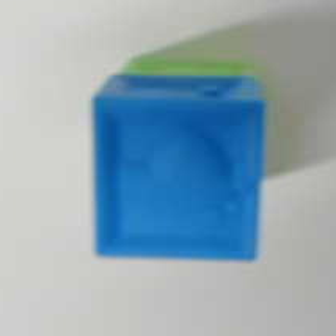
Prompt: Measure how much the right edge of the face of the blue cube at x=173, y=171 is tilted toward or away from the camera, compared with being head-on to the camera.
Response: 1 deg toward

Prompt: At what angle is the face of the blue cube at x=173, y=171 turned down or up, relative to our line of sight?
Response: 15 deg down

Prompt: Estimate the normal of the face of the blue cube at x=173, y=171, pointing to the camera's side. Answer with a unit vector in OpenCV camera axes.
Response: x=-0.02, y=0.25, z=-0.97

